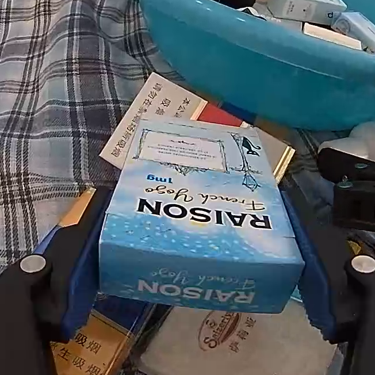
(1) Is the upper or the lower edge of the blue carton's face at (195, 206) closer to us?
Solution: lower
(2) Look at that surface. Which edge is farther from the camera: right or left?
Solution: right
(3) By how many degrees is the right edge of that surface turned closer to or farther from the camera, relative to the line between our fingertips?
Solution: farther by 9 degrees
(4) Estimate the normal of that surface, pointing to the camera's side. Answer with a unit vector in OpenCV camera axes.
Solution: x=0.15, y=-0.81, z=-0.57
